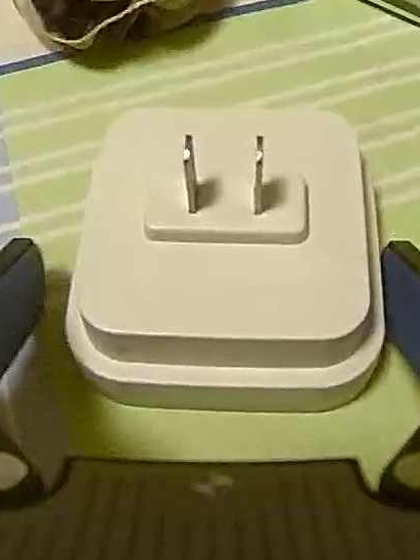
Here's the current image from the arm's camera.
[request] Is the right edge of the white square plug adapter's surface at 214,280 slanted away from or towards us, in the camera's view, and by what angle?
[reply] 0 deg
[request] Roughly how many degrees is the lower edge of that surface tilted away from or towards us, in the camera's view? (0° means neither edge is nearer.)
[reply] 27 deg towards
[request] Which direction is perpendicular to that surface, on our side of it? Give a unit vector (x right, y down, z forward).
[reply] [-0.01, -0.46, -0.89]
